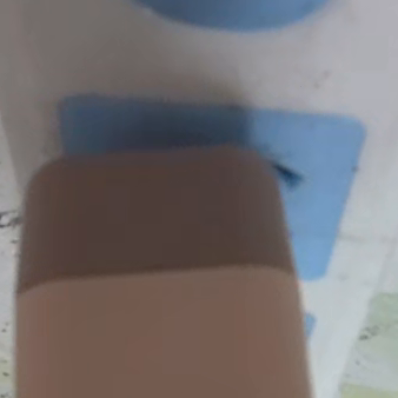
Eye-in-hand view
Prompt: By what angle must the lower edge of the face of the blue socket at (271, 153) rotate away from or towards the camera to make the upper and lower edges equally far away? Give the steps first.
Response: Normal (right, down, forward): x=-0.06, y=0.85, z=-0.53
Result: Turn it 55 degrees towards the camera.

